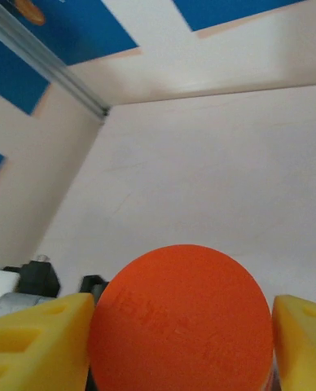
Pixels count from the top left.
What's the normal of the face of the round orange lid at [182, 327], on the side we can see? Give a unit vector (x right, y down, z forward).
(-0.16, -0.53, -0.83)
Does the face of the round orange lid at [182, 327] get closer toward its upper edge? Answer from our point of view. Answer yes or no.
No
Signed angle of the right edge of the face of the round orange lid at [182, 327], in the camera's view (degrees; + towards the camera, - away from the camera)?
6
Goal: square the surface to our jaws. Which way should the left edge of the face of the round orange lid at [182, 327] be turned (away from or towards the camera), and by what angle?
Turn it towards the camera by 6 deg
